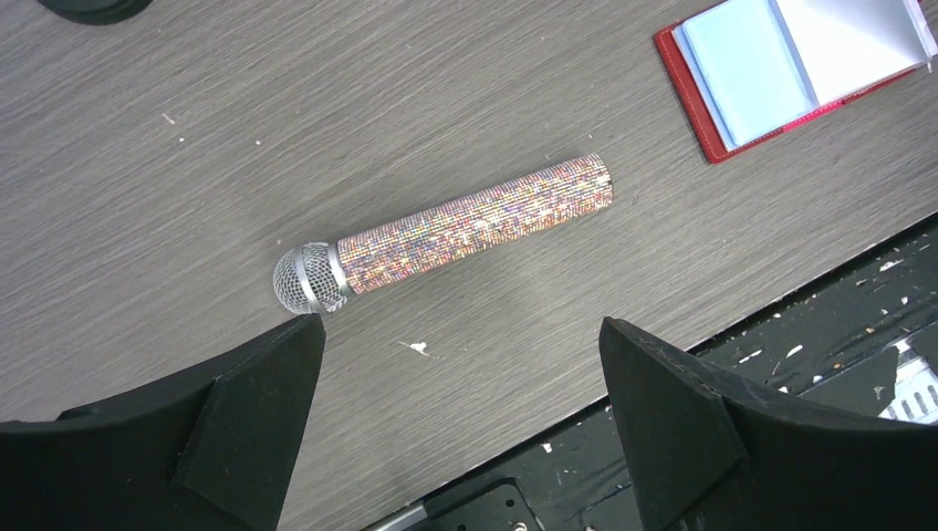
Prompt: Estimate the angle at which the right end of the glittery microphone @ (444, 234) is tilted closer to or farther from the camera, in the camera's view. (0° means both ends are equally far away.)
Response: 0 degrees.

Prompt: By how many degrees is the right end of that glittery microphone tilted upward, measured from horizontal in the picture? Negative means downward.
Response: 20

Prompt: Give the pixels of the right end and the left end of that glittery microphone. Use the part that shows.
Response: (609, 174) and (276, 295)

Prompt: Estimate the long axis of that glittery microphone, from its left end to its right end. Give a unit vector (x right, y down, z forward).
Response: [0.94, -0.34, 0.02]

